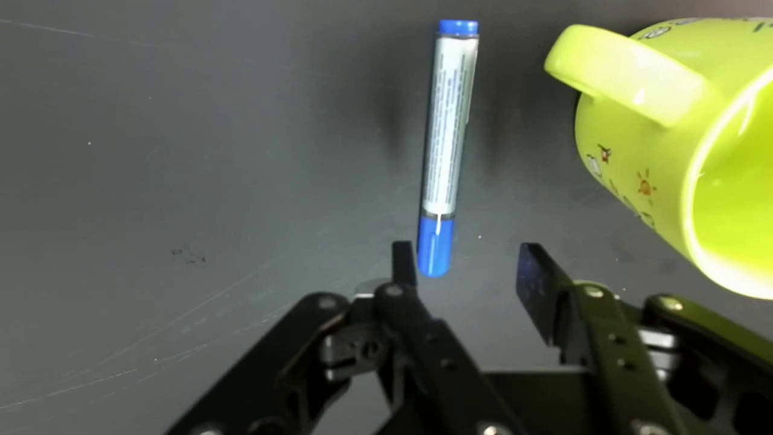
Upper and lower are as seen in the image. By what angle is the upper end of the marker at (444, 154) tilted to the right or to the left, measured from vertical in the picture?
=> Right by 6°
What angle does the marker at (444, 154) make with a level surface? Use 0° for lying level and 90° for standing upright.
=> 2°
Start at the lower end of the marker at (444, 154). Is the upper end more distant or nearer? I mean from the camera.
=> Nearer
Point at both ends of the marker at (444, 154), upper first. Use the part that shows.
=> (459, 20) and (431, 277)
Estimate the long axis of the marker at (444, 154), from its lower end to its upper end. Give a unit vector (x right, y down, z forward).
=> x=0.05, y=-0.91, z=-0.40
